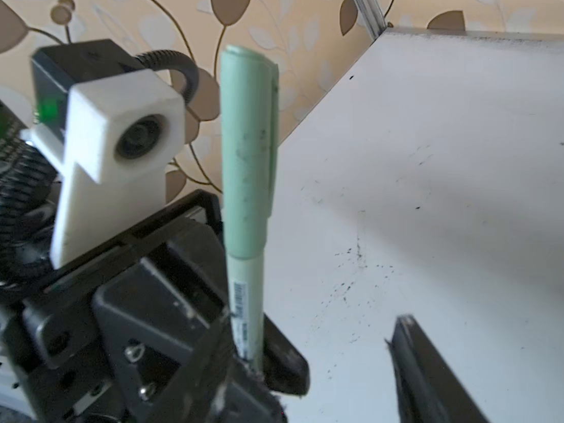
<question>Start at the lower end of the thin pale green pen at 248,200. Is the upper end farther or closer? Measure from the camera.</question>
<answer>closer</answer>
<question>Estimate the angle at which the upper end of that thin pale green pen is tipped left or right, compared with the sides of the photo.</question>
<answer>right by 1 degree</answer>
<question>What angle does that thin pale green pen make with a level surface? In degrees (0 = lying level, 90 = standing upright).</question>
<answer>52 degrees</answer>
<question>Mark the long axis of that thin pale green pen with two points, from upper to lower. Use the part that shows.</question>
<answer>251,46 and 245,376</answer>
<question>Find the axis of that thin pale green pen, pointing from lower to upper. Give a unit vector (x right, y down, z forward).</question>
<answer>[0.05, -0.80, -0.59]</answer>
